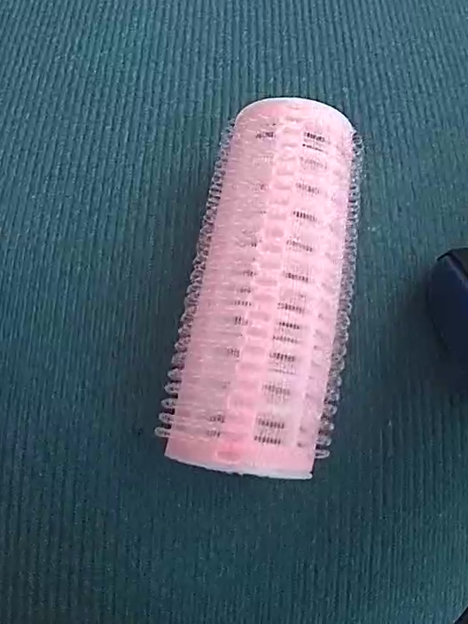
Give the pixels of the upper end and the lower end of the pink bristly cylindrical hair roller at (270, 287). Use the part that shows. (299, 98) and (232, 473)
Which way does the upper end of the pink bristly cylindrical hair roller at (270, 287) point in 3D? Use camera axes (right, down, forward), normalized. x=0.19, y=-0.96, z=0.21
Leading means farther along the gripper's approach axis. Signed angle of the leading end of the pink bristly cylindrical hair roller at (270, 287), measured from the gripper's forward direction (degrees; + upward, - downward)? 41
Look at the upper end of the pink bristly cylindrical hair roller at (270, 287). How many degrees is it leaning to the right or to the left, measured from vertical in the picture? To the right by 10°.
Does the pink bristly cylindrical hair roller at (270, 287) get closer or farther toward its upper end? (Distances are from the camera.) Farther.
